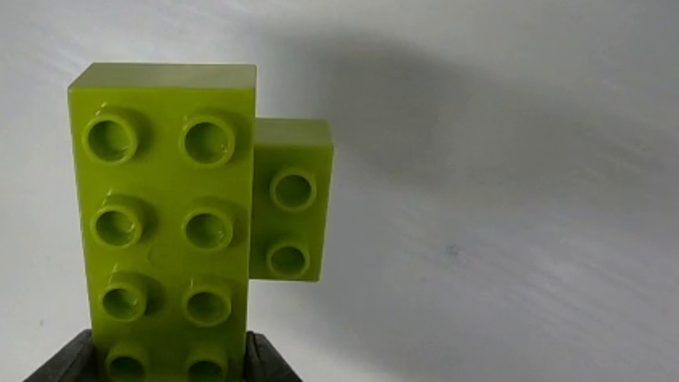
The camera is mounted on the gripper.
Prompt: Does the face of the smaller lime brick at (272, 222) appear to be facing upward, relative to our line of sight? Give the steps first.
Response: Normal (right, down, forward): x=0.14, y=0.37, z=-0.92
Result: no

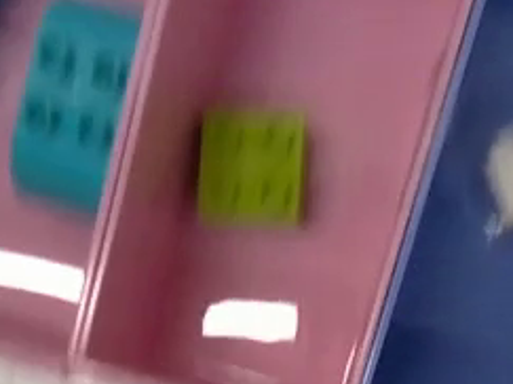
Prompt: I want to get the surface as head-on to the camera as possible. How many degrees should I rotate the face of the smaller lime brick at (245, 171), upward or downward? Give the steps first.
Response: Normal (right, down, forward): x=-0.18, y=-0.11, z=-0.98
Result: turn it down by 8°

